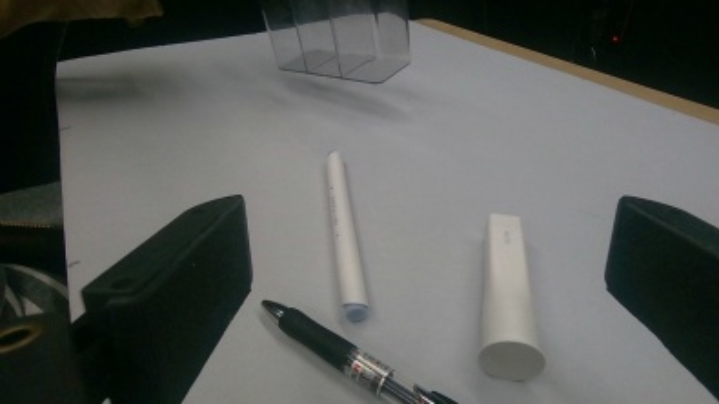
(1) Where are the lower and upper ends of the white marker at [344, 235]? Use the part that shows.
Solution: [356, 321] and [332, 152]
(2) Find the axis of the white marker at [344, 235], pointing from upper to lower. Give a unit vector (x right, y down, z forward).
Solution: x=0.13, y=0.60, z=-0.79
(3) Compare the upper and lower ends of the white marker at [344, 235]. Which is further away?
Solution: Upper
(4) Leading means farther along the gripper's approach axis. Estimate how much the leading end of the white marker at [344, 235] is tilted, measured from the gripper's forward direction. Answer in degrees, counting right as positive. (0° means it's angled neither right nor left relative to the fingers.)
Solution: -11
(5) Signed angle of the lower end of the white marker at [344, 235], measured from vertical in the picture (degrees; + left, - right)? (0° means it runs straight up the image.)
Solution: -8
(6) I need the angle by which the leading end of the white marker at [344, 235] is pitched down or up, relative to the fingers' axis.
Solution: Up by 17°
